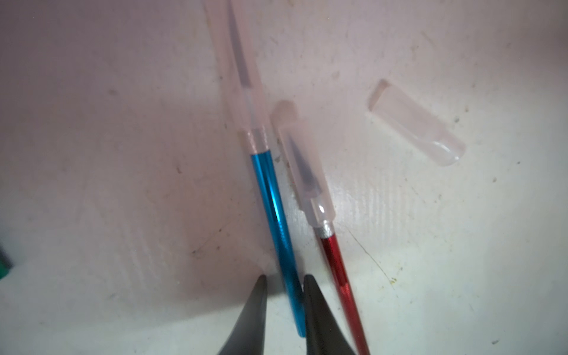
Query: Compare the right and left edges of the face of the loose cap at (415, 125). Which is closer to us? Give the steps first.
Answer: Normal (right, down, forward): x=0.17, y=0.30, z=-0.94
Result: Left
